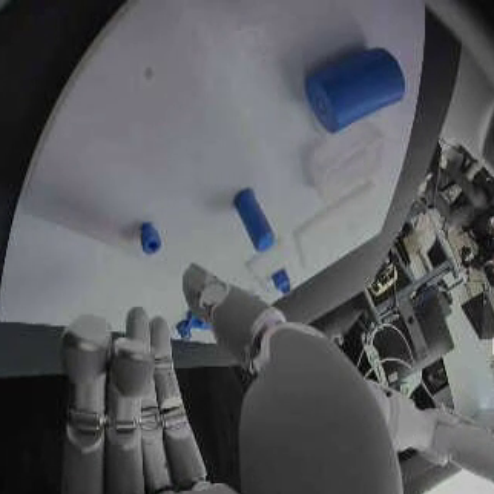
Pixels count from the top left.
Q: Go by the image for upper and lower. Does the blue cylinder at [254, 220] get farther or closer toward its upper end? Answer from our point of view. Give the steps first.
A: Ends: upper [239, 192]; lower [268, 248]
Axis, lower to upper (right, down, forward): x=-0.42, y=-0.76, z=0.50
Result: Farther
